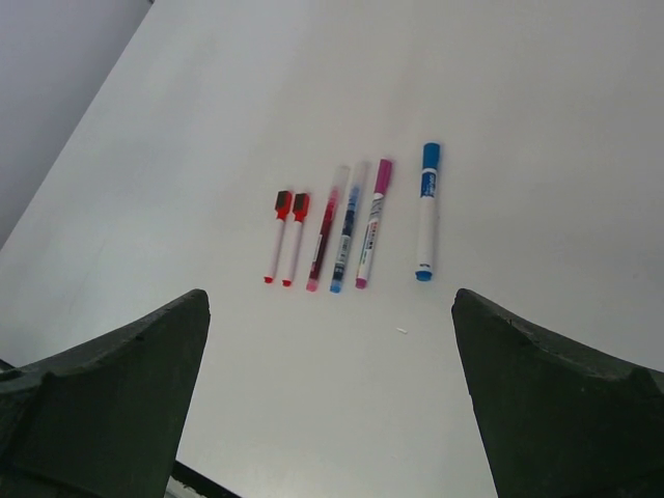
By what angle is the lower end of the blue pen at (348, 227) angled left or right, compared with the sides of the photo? Left by 12°.
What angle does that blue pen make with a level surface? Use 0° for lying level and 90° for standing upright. 2°.
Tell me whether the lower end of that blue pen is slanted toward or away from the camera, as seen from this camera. Toward the camera.
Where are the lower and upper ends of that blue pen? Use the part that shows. (334, 293) and (362, 161)
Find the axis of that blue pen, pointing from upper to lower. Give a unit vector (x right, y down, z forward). (-0.20, 0.91, -0.37)
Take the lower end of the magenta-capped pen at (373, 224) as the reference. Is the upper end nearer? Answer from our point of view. No.
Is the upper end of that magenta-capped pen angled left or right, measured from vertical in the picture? Right.
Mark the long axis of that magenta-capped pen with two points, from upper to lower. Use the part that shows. (387, 159) and (360, 288)
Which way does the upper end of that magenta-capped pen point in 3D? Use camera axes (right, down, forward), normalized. (0.22, -0.92, 0.34)
